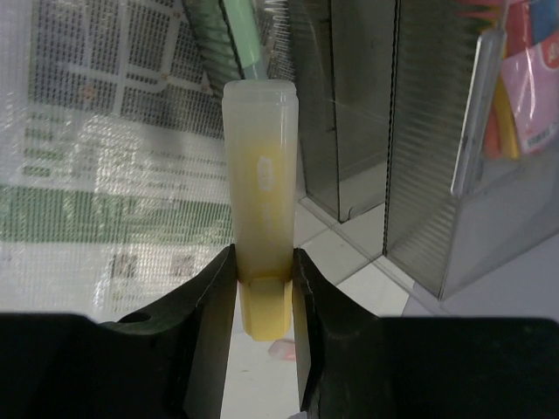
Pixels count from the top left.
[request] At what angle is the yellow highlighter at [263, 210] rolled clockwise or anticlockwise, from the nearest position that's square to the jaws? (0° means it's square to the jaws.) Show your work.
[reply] Ends: upper [260, 80]; lower [266, 340]
Axis, lower to upper (right, down, forward): x=0.00, y=-0.93, z=-0.37
Fingers: x=0.01, y=-0.77, z=0.64
Result: 1° anticlockwise
